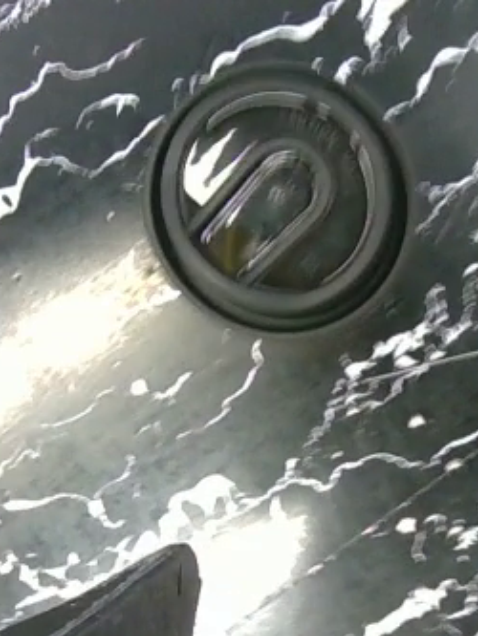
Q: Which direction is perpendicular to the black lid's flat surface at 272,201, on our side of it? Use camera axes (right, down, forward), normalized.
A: x=-0.14, y=-0.03, z=-0.99
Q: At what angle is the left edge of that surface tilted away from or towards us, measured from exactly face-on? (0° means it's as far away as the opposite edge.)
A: Away by 5°
